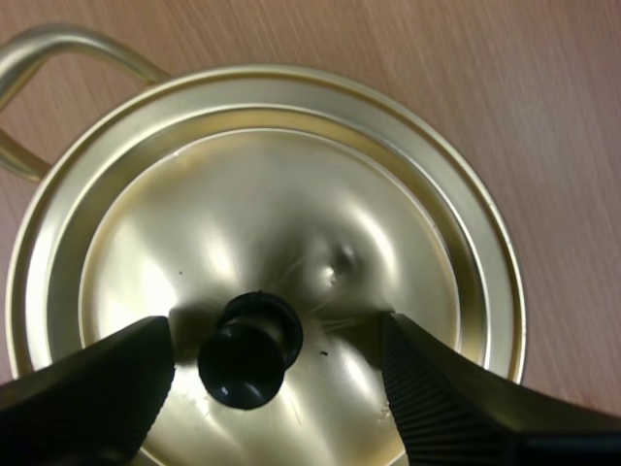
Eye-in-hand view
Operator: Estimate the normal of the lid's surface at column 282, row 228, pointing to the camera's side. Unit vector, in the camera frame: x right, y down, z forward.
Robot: [-0.09, 0.13, -0.99]
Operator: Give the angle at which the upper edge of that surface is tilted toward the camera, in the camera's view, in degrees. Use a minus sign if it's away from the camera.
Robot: 7
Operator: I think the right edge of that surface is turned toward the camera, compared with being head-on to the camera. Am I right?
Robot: Yep.
